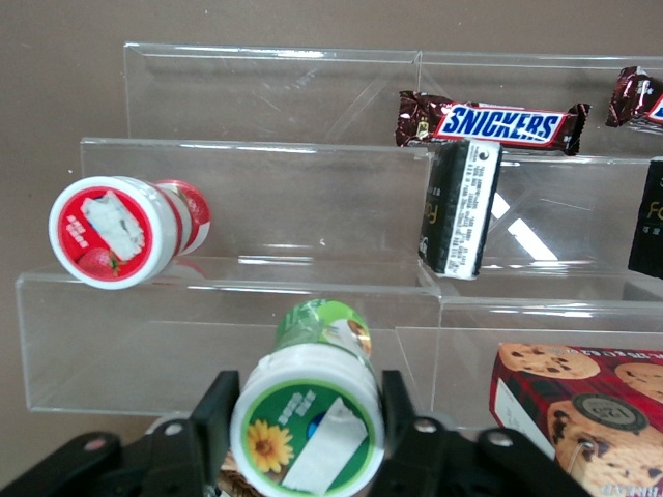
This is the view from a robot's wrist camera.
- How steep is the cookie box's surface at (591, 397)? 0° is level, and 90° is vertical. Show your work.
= Normal (right, down, forward): x=0.01, y=-0.98, z=-0.20
Up: x=-0.02, y=0.16, z=-0.99
Result: 88 degrees
